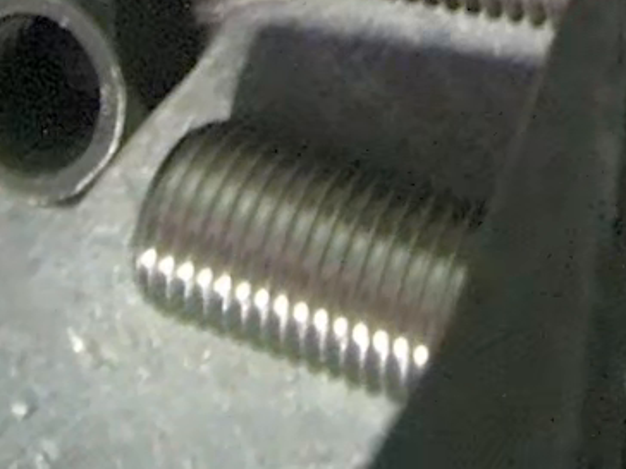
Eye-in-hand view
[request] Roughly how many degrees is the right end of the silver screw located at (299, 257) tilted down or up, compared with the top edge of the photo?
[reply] Down by 21 deg.
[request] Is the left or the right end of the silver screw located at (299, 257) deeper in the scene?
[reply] Left.
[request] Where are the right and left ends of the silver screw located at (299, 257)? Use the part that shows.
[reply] (451, 316) and (145, 197)
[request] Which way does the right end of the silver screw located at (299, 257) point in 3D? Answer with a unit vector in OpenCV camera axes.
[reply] (0.88, 0.34, -0.32)
